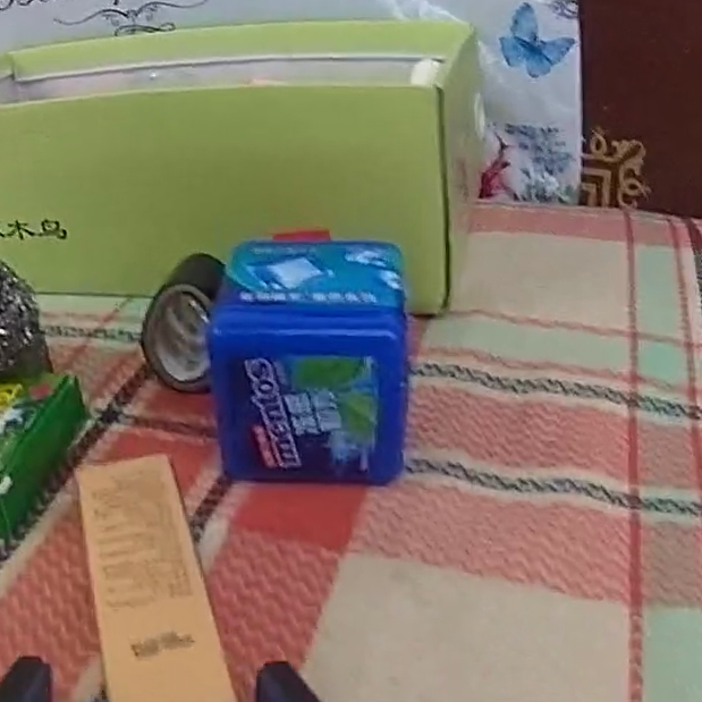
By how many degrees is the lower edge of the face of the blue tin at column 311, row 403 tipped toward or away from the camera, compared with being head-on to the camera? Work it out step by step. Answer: Normal (right, down, forward): x=-0.02, y=0.52, z=-0.85
Result: 35 degrees away from the camera
